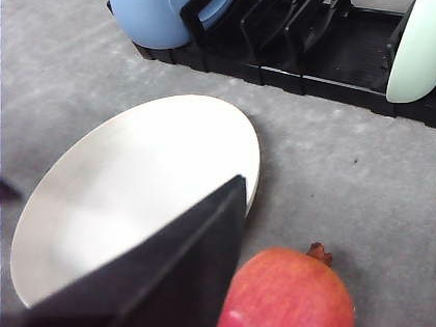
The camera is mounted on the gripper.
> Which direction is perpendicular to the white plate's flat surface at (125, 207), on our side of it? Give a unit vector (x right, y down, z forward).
x=-0.43, y=-0.57, z=-0.70
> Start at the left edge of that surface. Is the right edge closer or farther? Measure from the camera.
Closer
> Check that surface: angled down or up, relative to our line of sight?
Up
